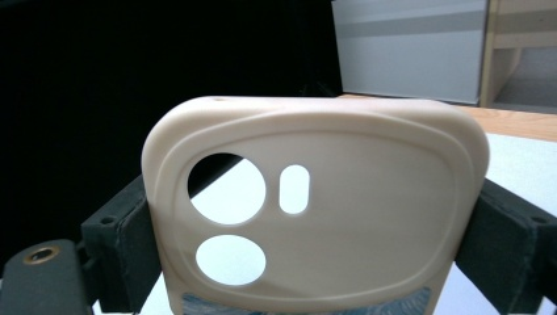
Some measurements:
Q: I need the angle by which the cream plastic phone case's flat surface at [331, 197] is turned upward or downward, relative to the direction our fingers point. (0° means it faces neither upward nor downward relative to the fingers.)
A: 3° downward
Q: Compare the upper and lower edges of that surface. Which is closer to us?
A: The upper edge
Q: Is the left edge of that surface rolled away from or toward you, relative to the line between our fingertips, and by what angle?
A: 0°
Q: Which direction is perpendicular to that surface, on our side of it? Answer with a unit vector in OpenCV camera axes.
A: [0.00, 0.37, -0.93]
